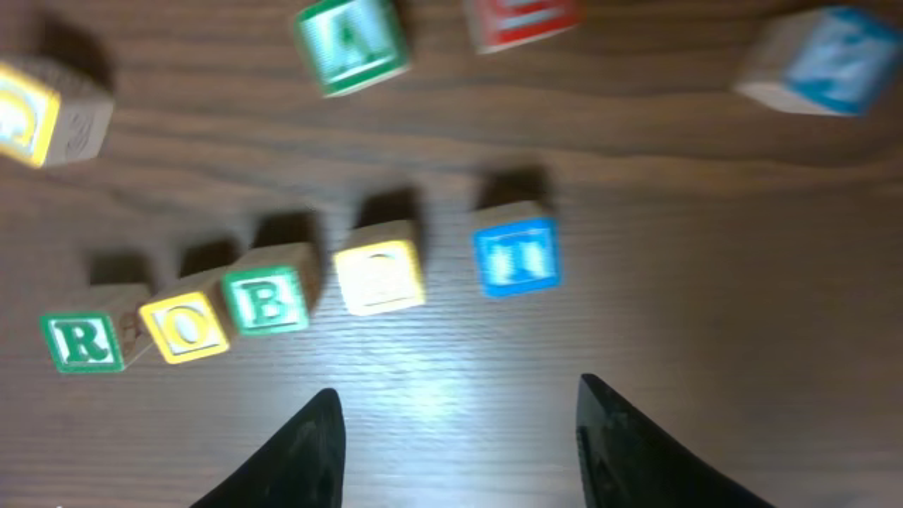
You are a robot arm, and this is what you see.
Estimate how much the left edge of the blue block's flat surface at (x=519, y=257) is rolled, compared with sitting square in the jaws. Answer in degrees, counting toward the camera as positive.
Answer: 1
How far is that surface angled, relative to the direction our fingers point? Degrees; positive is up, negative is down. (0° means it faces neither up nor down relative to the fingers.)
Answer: 5
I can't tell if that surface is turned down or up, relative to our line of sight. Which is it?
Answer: Down
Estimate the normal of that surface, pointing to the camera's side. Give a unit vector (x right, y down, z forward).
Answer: (0.02, 0.34, -0.94)
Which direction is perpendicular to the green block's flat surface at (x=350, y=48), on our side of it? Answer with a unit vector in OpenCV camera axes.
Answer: (0.01, 0.36, -0.93)
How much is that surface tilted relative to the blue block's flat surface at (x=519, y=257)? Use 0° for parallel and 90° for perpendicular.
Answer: 2°
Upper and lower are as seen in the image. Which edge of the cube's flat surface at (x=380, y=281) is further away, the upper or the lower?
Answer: Lower
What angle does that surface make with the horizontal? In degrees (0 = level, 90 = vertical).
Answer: 1°
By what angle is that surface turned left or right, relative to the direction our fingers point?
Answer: Right by 1°
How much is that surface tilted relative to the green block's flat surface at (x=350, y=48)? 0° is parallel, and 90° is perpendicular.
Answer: 3°
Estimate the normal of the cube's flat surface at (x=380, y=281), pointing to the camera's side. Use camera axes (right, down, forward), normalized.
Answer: (0.03, 0.31, -0.95)
